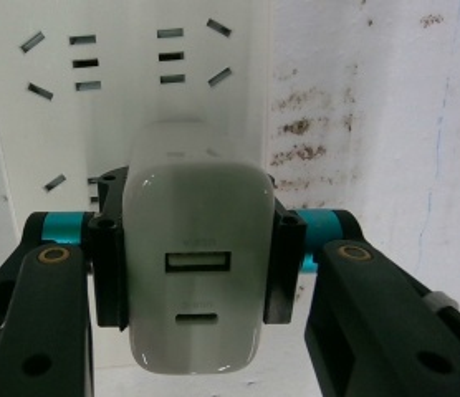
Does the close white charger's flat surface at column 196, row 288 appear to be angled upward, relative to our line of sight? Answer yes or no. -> No.
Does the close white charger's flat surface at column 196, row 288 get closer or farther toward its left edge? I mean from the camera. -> Closer.
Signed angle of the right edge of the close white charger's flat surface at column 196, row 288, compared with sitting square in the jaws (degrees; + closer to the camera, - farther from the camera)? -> 0
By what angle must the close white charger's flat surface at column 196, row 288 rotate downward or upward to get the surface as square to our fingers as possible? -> Turn it 1° up.
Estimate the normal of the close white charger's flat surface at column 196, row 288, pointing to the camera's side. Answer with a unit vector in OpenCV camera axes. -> [0.21, 0.33, -0.92]
